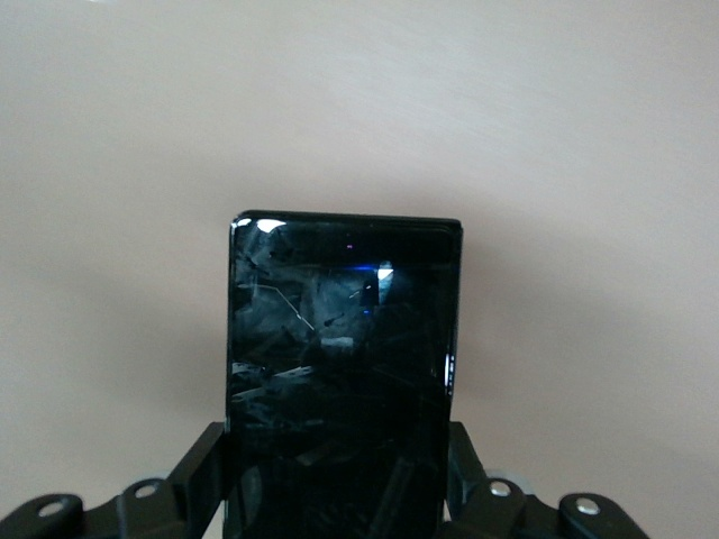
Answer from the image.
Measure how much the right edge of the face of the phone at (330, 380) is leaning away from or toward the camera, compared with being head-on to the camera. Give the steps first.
Normal (right, down, forward): x=0.00, y=0.05, z=-1.00
Result: Toward the camera by 4 degrees.

